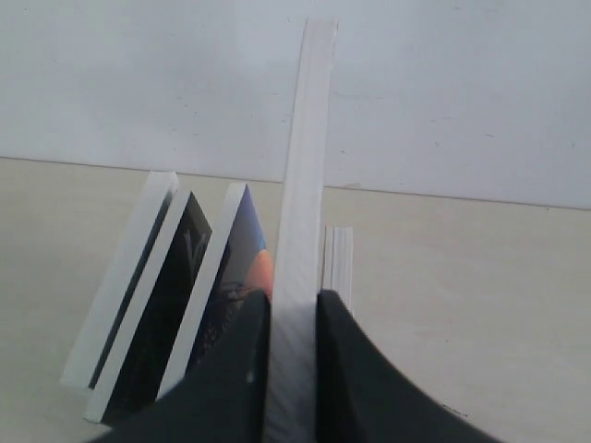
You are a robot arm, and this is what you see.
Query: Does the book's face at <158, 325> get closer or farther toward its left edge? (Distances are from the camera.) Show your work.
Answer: Normal (right, down, forward): x=0.97, y=0.08, z=-0.22
Result: Closer
